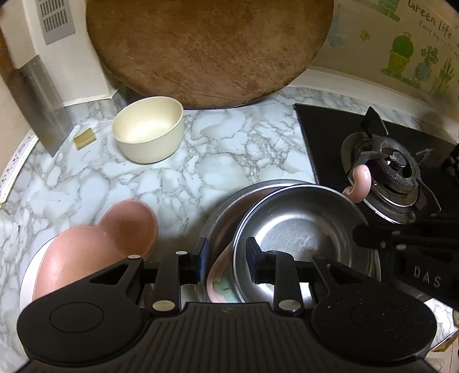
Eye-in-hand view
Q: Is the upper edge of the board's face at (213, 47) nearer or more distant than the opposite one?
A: Nearer
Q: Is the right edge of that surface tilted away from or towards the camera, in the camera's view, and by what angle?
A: Away by 2 degrees
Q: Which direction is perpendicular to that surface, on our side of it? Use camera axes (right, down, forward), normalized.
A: x=0.08, y=0.85, z=-0.53
